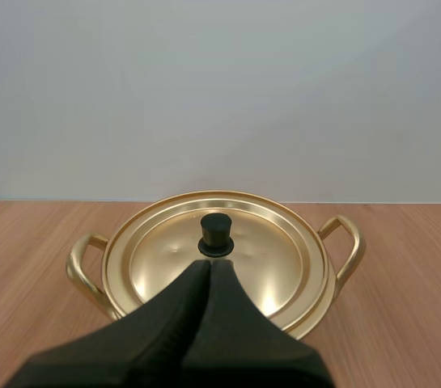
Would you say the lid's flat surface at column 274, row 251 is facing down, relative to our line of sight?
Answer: No.
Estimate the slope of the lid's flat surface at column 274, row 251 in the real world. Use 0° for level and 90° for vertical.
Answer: 1°.
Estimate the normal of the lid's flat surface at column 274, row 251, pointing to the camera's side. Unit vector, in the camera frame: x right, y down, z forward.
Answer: (0.01, -0.87, -0.49)
